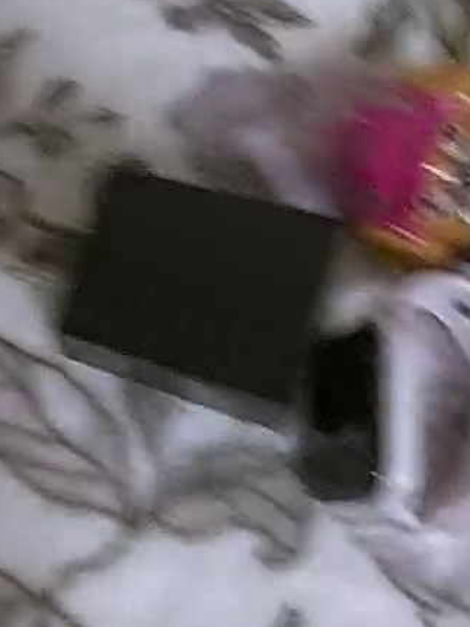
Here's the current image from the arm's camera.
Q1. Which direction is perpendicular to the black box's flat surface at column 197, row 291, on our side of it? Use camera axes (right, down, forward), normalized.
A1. [0.04, -0.29, -0.96]

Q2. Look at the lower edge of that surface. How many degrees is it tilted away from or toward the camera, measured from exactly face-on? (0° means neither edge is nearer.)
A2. 18 degrees toward

